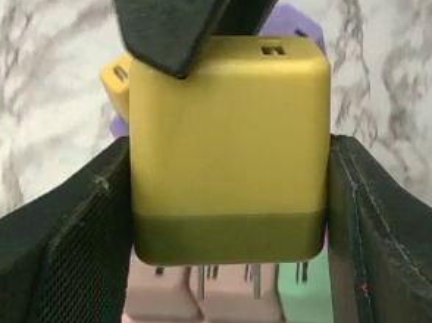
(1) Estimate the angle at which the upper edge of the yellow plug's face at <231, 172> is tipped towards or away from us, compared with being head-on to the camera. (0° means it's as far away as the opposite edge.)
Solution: 22 degrees towards
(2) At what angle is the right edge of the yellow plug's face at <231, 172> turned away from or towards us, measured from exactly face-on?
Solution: 1 degree away
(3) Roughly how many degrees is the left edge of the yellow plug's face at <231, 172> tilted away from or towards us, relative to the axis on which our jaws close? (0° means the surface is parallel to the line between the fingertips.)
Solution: 3 degrees towards
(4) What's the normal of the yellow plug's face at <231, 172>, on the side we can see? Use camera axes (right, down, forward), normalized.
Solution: [0.00, 0.37, -0.93]
